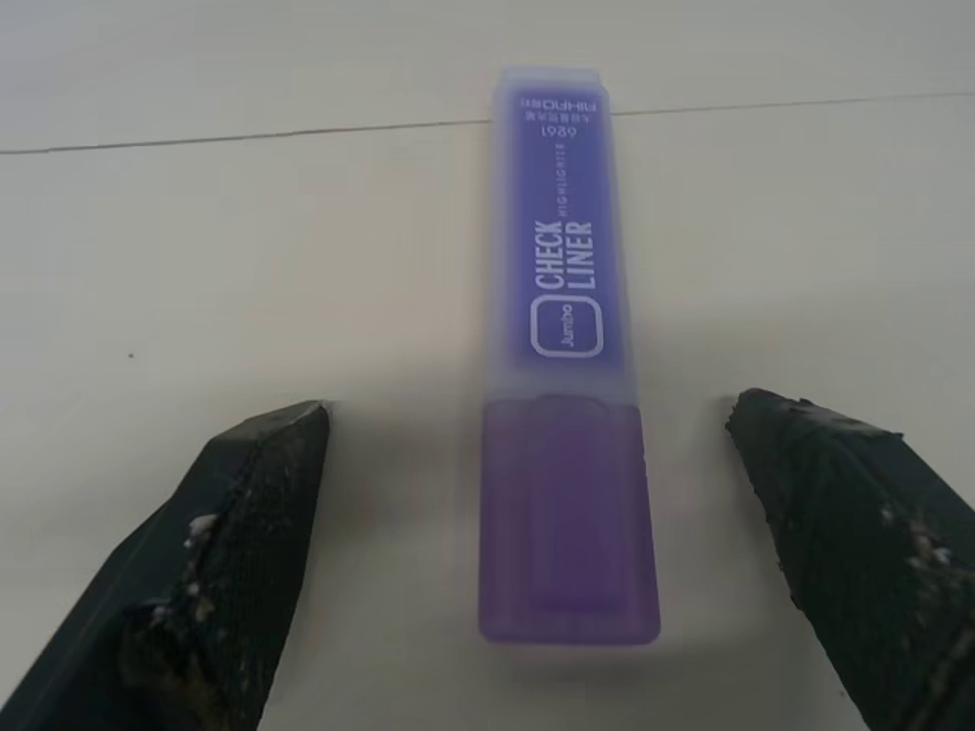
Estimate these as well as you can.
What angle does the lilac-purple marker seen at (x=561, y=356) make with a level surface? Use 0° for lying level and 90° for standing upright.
1 degree
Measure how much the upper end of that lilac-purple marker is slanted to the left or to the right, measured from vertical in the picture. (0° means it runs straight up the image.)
to the left by 2 degrees
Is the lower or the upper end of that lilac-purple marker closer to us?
the lower end
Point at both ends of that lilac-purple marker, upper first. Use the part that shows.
(x=551, y=66) and (x=568, y=643)
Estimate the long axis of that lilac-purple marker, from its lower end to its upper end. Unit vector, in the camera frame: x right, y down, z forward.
x=0.03, y=-0.88, z=0.48
